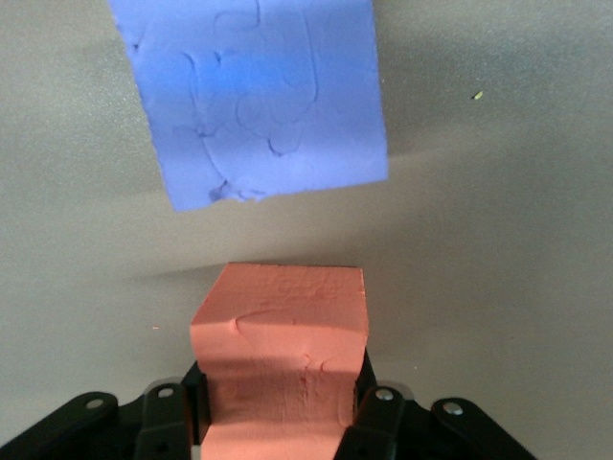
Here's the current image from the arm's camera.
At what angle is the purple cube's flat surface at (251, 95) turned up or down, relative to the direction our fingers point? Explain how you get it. Normal (right, down, forward): x=0.03, y=0.36, z=-0.93
Fingers: x=0.01, y=-0.08, z=1.00
Result: Down by 16 deg.
